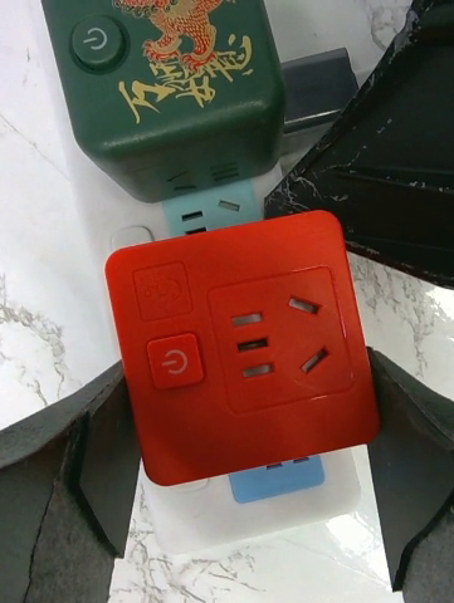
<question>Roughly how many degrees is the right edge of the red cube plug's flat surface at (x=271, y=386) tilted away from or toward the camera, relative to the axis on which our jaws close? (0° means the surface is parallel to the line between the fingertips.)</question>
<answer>away by 1 degree</answer>
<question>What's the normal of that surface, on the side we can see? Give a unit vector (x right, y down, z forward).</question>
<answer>x=-0.05, y=0.00, z=-1.00</answer>
